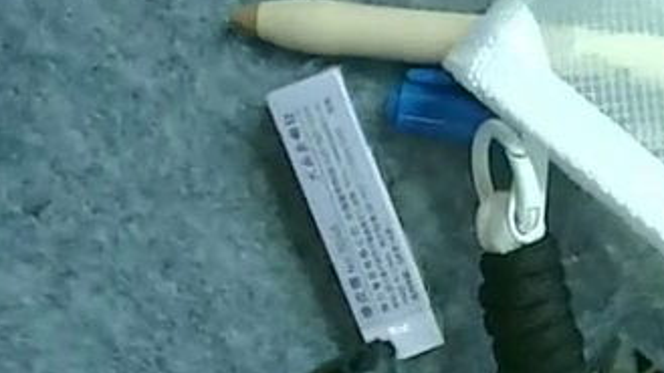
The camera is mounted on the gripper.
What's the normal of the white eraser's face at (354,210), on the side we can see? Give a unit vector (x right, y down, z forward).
(-0.10, 0.16, -0.98)

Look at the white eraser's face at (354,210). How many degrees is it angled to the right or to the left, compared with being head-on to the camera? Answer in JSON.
{"direction": "left", "degrees": 5}

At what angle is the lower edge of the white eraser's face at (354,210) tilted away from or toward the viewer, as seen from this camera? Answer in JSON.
{"direction": "away", "degrees": 10}

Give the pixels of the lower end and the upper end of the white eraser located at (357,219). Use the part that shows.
(414,356) and (300,80)

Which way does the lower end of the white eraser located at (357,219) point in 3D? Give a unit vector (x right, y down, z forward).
(0.38, 0.92, 0.10)

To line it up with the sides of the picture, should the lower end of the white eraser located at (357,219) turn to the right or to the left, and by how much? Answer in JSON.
{"turn": "left", "degrees": 22}

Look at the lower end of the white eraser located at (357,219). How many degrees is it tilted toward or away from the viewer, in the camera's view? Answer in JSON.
{"direction": "away", "degrees": 9}

